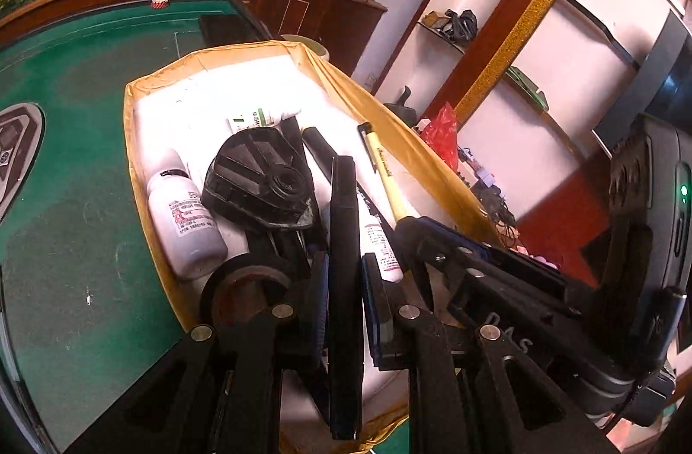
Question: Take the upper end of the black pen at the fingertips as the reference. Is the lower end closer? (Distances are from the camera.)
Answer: Yes

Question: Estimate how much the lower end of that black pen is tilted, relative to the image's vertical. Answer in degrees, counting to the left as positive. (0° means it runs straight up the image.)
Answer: 0

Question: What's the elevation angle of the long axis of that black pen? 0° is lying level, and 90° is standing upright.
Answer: 0°

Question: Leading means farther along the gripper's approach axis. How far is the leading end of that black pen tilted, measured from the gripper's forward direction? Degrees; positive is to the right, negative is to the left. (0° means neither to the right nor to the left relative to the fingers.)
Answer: 0

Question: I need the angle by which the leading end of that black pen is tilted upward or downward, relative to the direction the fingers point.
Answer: Upward by 36°

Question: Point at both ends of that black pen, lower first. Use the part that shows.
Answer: x=346, y=439 and x=344, y=155

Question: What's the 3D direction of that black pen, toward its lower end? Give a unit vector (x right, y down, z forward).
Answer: (0.01, 0.86, -0.51)

